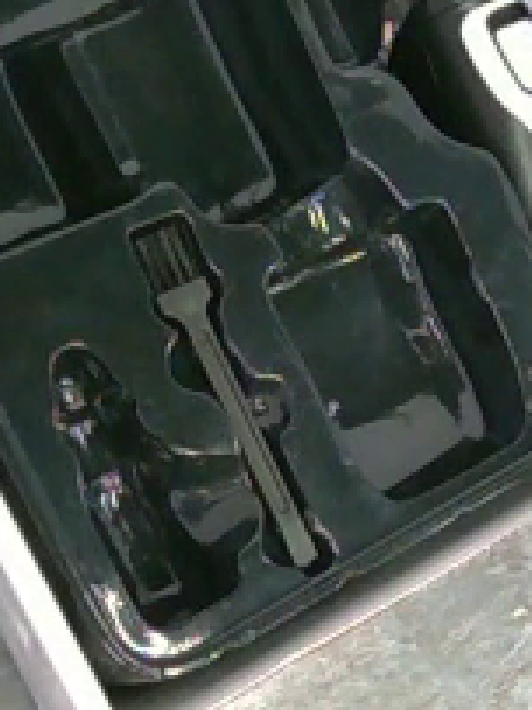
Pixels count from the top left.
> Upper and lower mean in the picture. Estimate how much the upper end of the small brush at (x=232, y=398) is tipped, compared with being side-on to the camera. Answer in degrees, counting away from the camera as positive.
-2
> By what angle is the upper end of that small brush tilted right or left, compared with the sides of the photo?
left by 25°
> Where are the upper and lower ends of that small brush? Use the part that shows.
(x=153, y=225) and (x=309, y=566)
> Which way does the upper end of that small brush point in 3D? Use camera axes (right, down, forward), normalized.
x=-0.41, y=-0.91, z=-0.01
